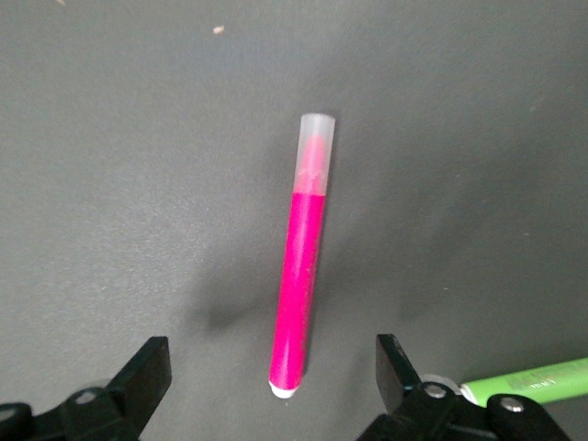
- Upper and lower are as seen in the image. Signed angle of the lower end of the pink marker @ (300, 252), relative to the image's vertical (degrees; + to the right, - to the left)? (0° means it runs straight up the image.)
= -7
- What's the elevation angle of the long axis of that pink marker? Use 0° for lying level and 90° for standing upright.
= 2°
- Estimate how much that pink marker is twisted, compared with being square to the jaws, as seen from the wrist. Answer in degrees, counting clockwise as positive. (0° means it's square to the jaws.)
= 8
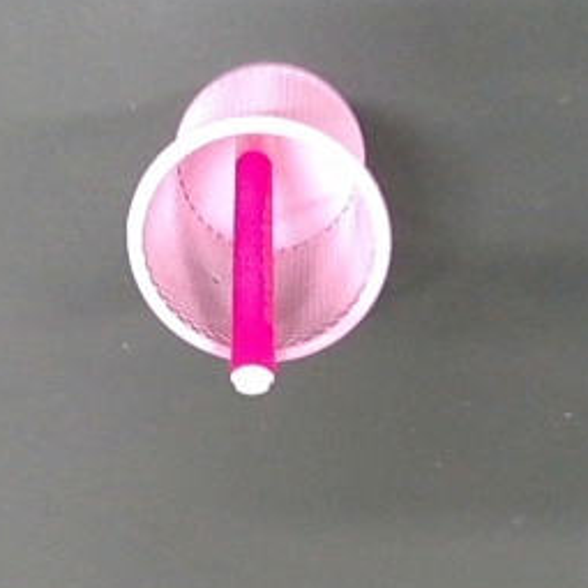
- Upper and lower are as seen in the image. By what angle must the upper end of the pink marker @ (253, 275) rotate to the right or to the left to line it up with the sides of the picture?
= turn it to the right by 1°
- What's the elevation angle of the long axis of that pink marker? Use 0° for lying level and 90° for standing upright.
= 59°
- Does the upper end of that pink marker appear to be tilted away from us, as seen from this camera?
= yes
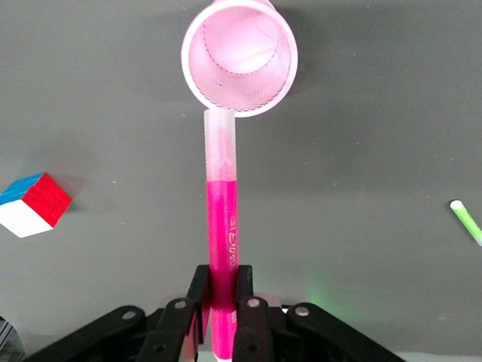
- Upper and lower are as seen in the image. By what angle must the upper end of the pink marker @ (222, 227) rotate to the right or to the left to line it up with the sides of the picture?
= turn it to the right by 1°
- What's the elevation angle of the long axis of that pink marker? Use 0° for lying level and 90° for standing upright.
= 35°
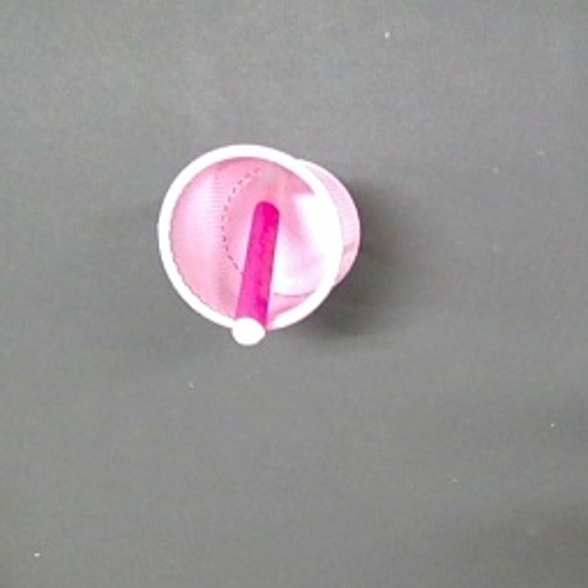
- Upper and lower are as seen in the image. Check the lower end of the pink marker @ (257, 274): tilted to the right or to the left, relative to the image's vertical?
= to the left
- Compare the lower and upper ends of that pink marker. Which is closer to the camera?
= the lower end
